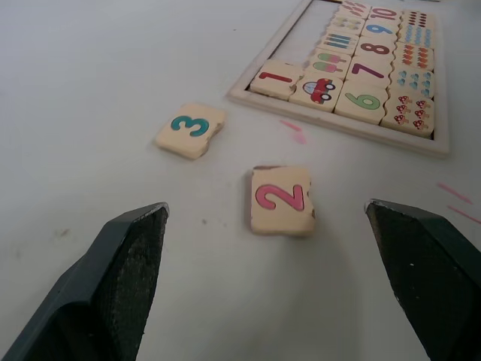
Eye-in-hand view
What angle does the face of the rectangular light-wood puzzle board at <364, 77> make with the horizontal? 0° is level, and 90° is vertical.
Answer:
0 degrees
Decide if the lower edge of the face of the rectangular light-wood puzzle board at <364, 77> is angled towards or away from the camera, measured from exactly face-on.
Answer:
Towards
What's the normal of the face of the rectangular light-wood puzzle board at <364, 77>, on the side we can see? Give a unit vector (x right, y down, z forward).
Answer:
(0.03, -0.63, -0.77)
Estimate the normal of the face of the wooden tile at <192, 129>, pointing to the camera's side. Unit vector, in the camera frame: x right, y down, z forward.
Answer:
(-0.01, -0.64, -0.77)
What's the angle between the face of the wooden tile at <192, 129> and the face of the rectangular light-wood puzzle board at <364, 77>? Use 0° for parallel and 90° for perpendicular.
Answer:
2 degrees
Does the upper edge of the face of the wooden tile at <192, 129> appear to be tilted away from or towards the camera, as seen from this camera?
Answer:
Away
